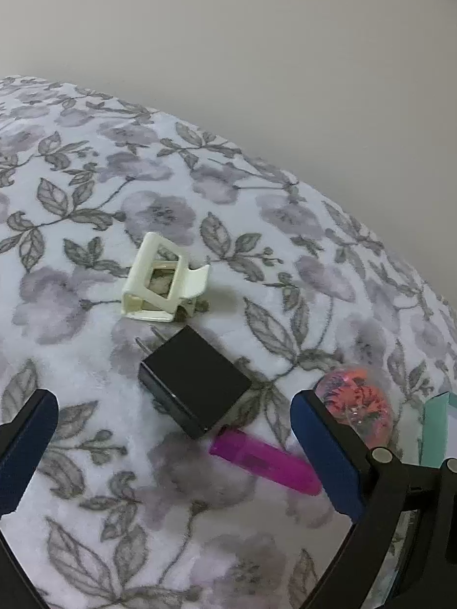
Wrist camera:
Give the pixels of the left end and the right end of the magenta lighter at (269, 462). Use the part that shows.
(216, 436) and (323, 486)
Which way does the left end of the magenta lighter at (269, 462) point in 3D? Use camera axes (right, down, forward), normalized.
(-0.86, -0.50, -0.07)
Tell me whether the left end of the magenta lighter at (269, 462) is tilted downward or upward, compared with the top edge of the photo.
Up
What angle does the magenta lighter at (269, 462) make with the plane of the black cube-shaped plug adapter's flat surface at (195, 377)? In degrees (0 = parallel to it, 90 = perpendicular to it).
7 degrees
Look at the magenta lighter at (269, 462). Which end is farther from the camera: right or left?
Right
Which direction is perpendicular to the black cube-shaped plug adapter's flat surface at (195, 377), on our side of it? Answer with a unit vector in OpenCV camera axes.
(0.26, -0.57, -0.78)
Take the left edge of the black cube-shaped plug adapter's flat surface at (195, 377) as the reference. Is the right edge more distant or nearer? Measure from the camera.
More distant
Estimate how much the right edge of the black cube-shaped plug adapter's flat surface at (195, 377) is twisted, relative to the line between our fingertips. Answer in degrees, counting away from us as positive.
6
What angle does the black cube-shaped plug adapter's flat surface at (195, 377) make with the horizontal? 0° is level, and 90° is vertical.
6 degrees
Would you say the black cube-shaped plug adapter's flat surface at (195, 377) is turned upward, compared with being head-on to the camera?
Yes
